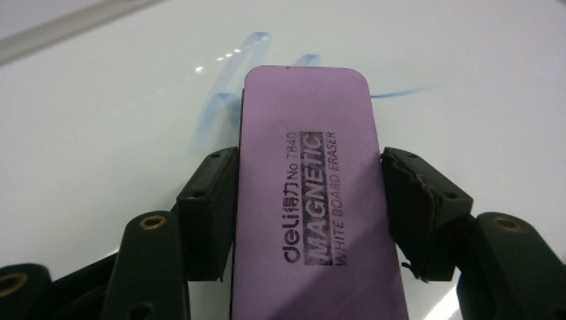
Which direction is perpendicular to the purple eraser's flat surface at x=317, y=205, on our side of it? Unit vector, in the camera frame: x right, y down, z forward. [0.04, -0.42, -0.90]
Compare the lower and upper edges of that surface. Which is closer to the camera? The lower edge
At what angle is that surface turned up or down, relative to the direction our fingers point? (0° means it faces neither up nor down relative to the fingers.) 43 degrees up
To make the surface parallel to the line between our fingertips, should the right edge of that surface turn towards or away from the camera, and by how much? Turn it 2 degrees towards the camera
